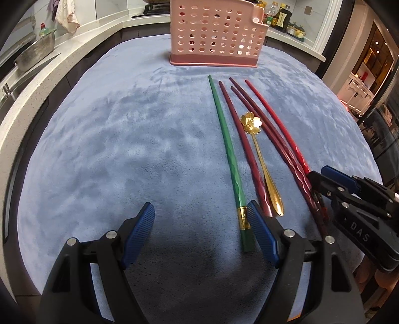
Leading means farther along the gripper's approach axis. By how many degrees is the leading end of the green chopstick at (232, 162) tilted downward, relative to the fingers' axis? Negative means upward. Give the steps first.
Ends: upper (209, 75); lower (248, 251)
Axis, lower to upper (right, down, forward): [-0.10, -0.87, 0.48]
Fingers: [-0.01, -0.27, 0.96]
Result: -46
